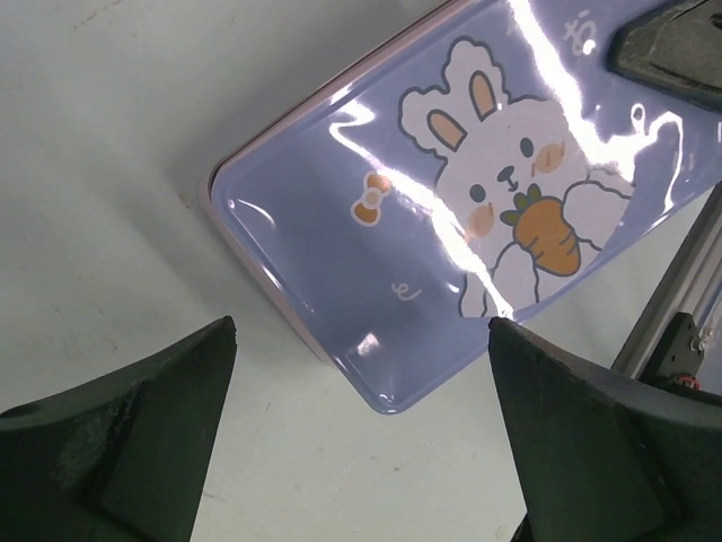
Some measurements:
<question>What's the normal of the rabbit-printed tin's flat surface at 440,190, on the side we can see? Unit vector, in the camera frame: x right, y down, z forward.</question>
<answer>(0.24, 0.29, -0.93)</answer>
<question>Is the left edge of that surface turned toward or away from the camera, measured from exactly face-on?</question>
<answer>Toward</answer>
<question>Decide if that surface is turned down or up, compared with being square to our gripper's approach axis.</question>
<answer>Up</answer>
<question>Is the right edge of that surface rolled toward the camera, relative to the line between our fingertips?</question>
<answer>No</answer>
